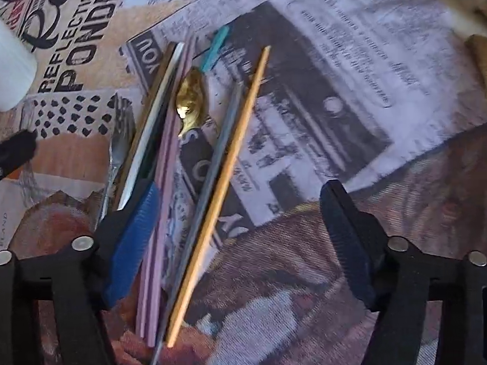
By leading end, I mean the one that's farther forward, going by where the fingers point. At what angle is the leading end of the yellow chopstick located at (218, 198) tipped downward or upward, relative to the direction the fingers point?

up by 52°

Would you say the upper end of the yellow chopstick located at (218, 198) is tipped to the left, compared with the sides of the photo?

nope

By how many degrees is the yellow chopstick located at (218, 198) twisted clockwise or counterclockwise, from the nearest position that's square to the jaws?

CW by 22°

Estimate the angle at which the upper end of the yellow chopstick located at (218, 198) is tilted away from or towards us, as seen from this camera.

away by 7°

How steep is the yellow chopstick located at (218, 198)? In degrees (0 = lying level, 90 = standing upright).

1°

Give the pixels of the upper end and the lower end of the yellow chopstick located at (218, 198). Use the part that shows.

(267, 46) and (167, 346)

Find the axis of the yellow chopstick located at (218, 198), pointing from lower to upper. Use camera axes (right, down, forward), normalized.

[0.29, -0.94, 0.17]

